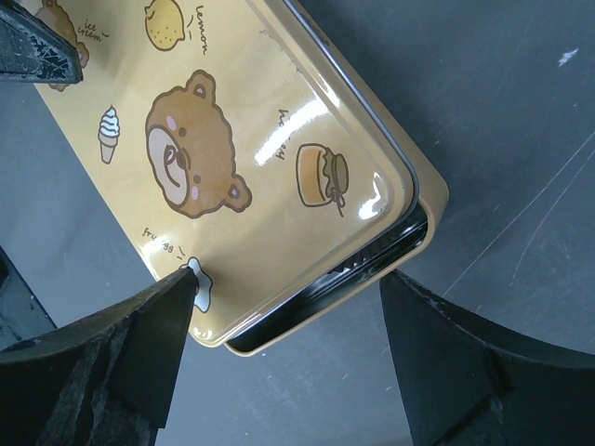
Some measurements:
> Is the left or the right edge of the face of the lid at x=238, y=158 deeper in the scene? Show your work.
Normal (right, down, forward): (-0.43, 0.20, -0.88)
Result: left
